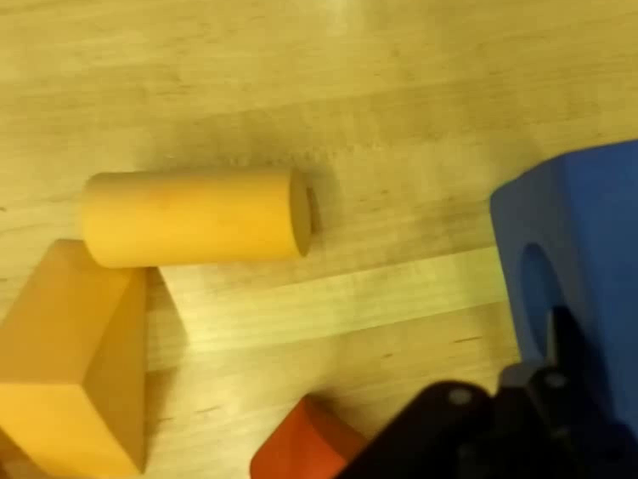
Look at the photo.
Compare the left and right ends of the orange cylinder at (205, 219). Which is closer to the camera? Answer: right
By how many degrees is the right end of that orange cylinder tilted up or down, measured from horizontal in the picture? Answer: 2° up
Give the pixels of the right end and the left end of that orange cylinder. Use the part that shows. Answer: (310, 216) and (82, 222)
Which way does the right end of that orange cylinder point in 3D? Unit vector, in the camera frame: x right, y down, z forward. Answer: [0.98, -0.05, -0.20]
